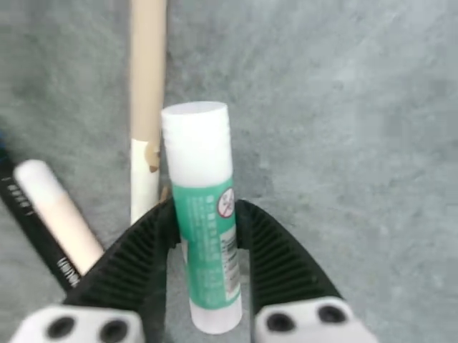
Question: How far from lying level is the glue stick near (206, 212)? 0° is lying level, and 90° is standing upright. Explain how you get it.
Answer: Ends: upper (194, 102); lower (220, 333)
Axis, lower to upper (right, down, forward): (-0.08, -0.94, -0.33)
Up: (0.03, 0.40, -0.92)
Result: 4 degrees

